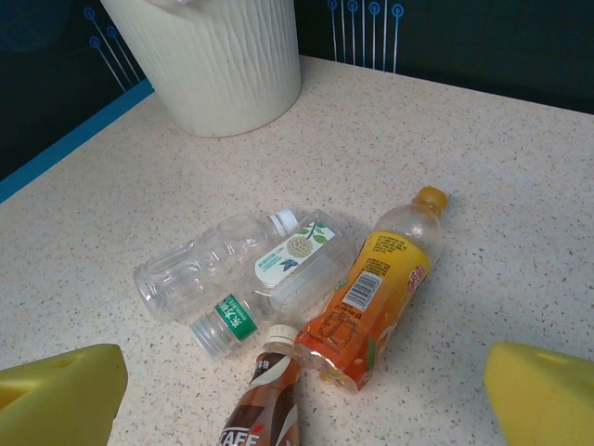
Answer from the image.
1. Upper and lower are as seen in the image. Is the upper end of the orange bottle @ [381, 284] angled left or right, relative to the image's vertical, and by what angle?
32° right.
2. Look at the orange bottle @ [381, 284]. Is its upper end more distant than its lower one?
Yes.
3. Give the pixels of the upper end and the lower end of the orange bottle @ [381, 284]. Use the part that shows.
[439, 190] and [322, 377]
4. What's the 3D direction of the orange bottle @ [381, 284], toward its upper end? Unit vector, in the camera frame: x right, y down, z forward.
[0.58, -0.67, 0.46]
